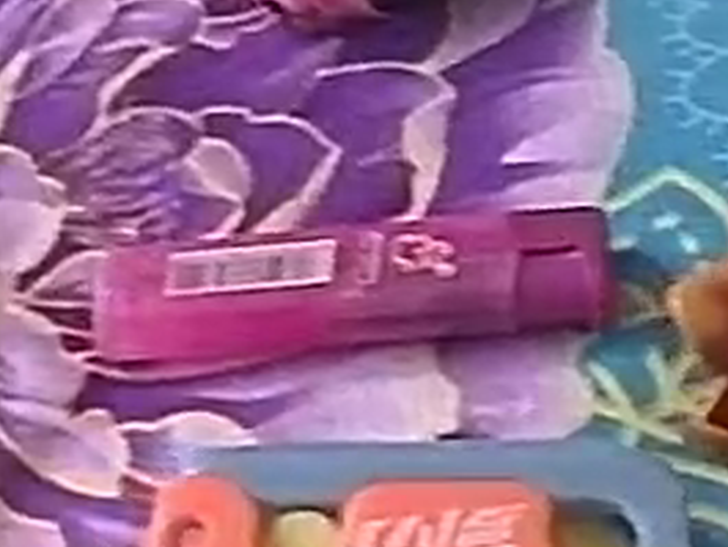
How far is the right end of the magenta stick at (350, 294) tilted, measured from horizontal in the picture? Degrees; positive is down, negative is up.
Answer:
-7
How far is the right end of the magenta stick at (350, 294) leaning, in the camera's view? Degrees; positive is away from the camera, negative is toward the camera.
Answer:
-13
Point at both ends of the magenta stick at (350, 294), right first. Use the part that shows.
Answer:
(617, 263) and (85, 328)
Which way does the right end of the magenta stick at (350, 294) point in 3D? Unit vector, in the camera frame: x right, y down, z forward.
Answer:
x=0.97, y=-0.11, z=-0.20
